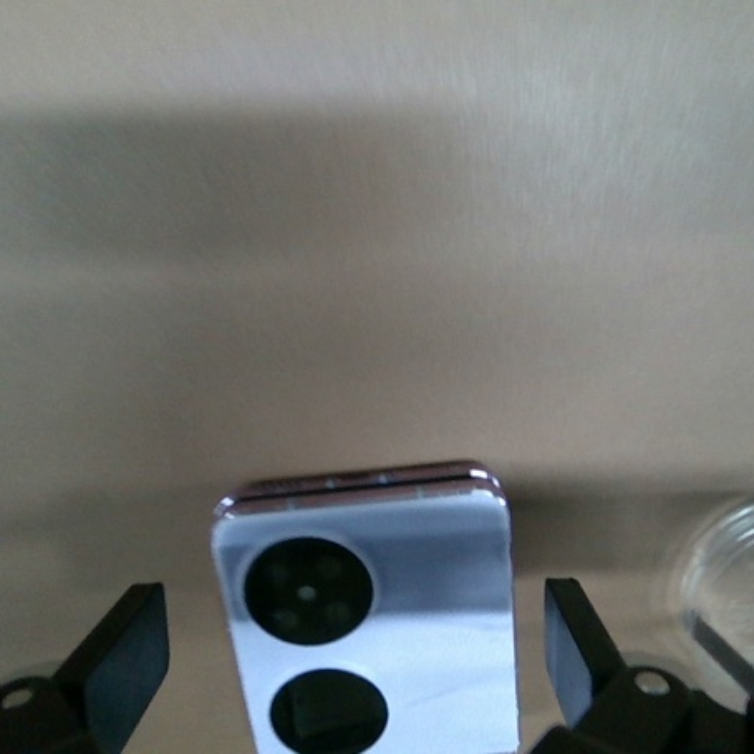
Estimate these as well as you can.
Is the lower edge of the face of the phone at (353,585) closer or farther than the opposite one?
Farther.
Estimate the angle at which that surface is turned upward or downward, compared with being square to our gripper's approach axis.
10 degrees down.
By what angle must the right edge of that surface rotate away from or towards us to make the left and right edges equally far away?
Turn it 1 degree away from us.
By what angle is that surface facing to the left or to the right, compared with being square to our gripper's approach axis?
2 degrees right.
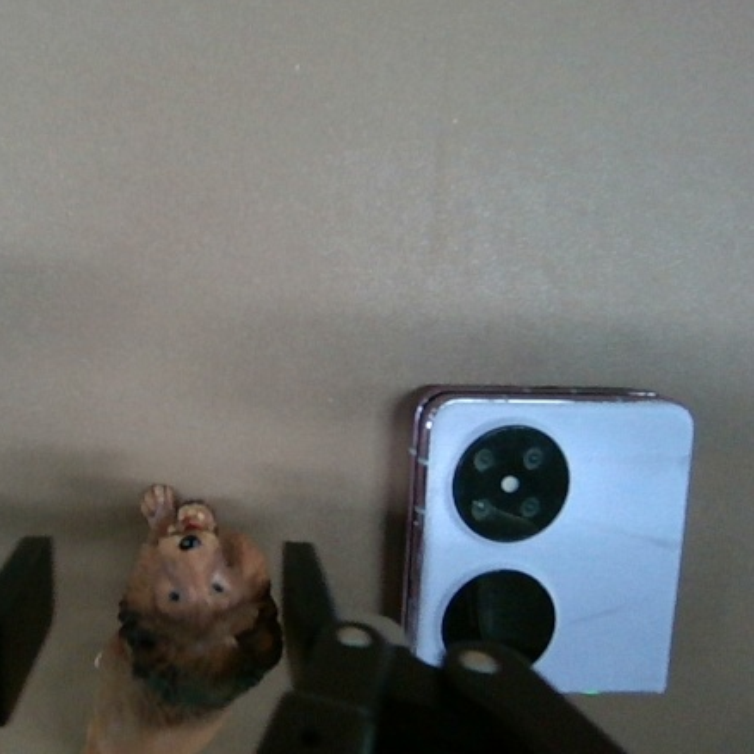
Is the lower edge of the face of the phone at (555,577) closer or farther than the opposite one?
Farther.
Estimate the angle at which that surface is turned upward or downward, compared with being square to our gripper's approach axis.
1 degree down.
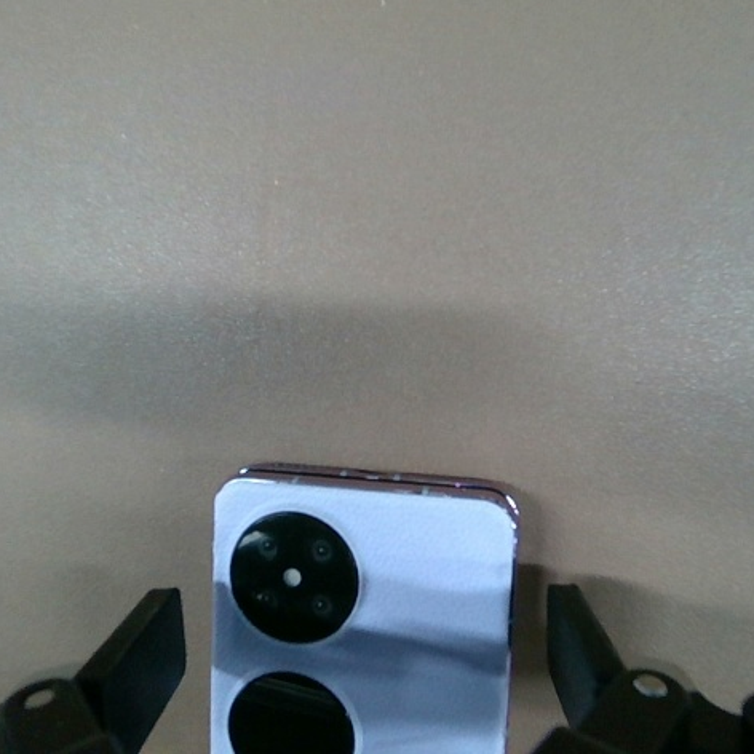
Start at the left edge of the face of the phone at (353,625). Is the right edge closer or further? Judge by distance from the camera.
Closer.
